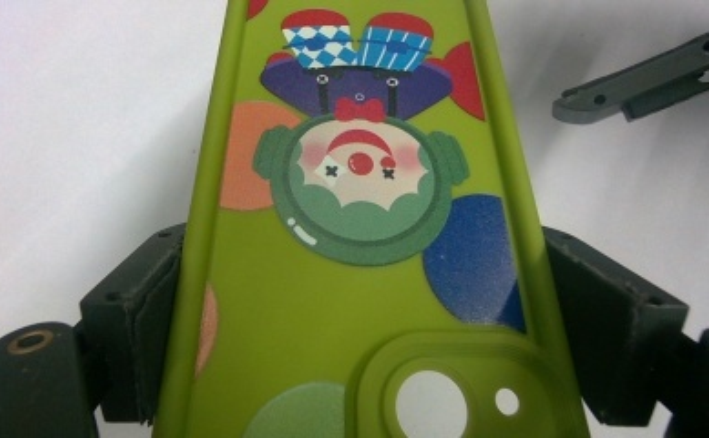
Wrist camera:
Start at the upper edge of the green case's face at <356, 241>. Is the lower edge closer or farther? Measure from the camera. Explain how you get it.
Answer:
Normal (right, down, forward): (0.06, -0.39, -0.92)
Result: Closer
